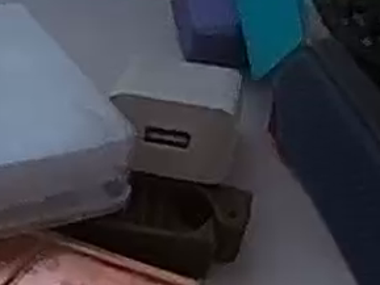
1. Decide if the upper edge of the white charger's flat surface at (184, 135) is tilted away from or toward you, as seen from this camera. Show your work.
Normal (right, down, forward): (-0.05, 0.35, -0.93)
Result: toward me
